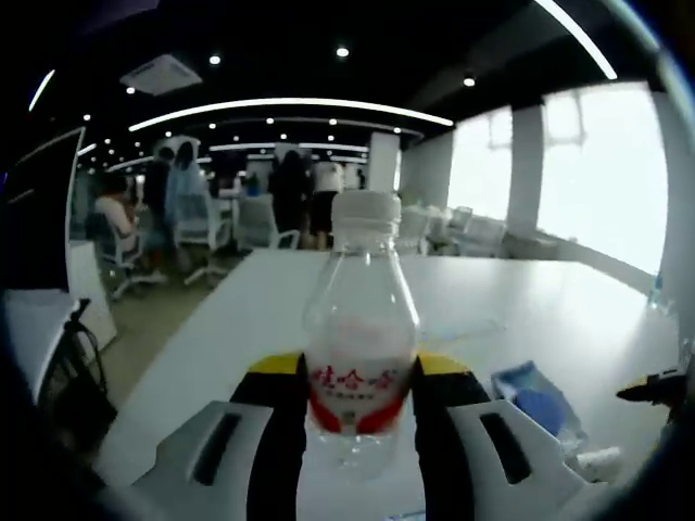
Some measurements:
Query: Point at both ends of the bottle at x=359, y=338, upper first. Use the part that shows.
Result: x=371, y=191 and x=345, y=480
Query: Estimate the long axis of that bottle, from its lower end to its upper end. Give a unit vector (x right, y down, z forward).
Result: [0.08, -0.99, 0.06]
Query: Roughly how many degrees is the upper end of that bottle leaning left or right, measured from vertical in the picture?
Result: 5° right.
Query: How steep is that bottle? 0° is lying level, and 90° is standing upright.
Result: 69°.
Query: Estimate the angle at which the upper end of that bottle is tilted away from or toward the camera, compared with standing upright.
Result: 21° away.
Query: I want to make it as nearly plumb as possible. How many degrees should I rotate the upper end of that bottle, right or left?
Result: Turn it 1° right.
